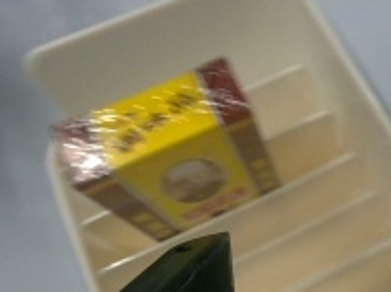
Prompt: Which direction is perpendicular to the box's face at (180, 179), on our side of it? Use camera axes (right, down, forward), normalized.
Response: [0.28, 0.79, -0.54]

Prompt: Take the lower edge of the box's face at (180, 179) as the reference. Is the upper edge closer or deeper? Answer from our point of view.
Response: closer

